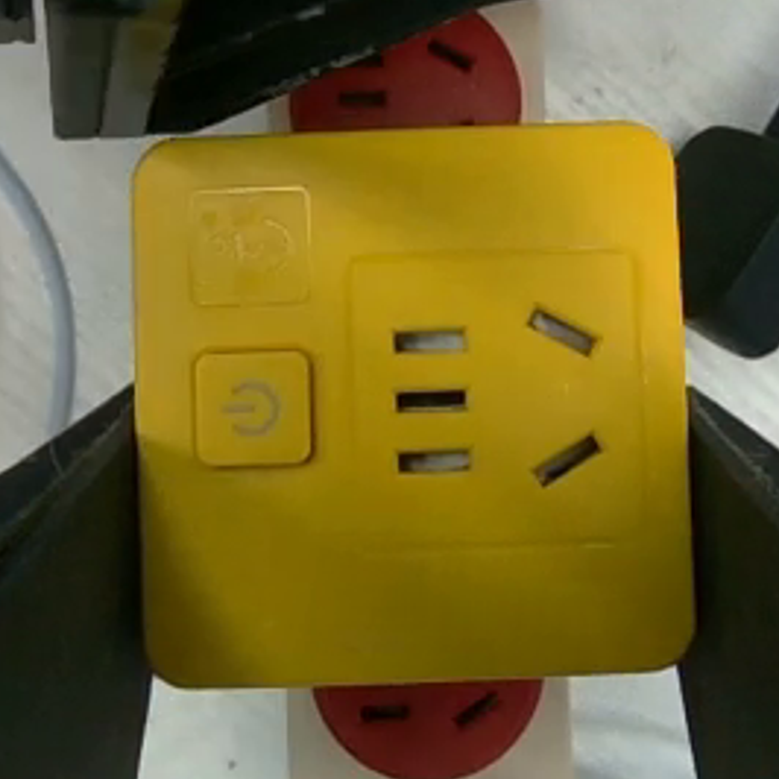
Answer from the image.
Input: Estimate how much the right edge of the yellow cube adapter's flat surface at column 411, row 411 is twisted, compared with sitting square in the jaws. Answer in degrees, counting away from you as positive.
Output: 2
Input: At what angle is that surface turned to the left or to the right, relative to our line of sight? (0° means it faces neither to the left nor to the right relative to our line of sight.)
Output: to the right by 1°
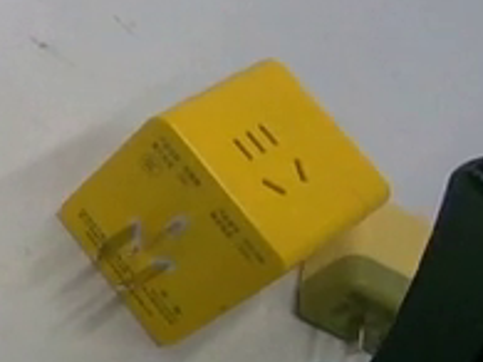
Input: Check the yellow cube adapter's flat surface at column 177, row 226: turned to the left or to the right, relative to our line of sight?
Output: to the left
